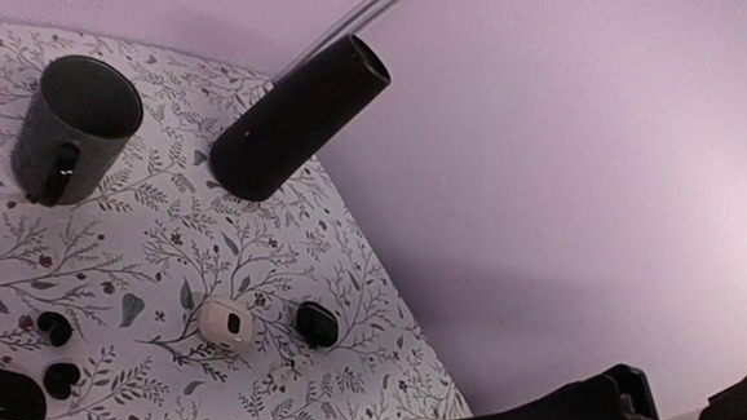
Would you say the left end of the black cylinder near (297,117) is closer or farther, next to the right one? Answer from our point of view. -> Farther.
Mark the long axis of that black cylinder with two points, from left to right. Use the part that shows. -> (225,188) and (373,52)
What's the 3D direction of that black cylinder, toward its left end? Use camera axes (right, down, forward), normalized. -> [-0.75, 0.58, 0.32]
